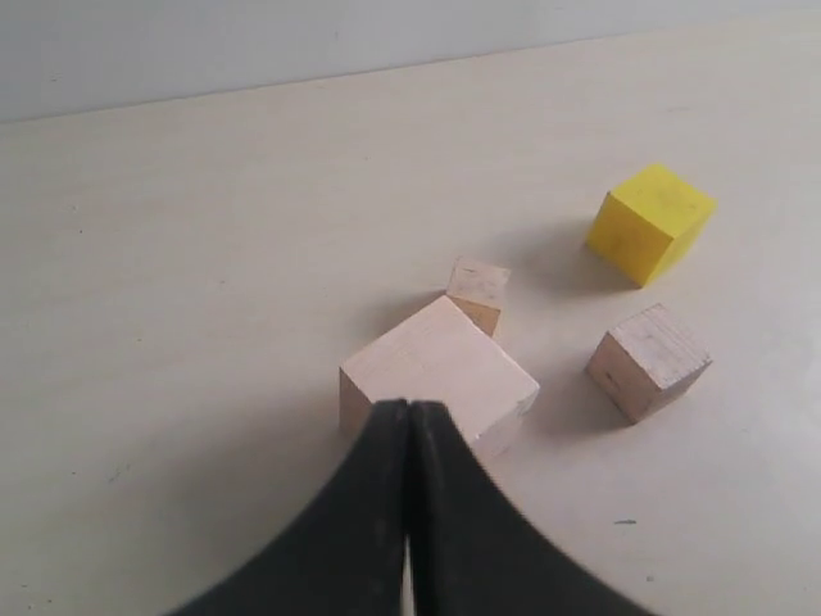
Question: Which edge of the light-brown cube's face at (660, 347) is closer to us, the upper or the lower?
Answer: Lower.

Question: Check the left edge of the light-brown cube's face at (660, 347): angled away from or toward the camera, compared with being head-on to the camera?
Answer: Toward.

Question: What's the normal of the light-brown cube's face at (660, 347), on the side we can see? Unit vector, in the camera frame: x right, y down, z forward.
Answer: [0.11, -0.59, -0.80]

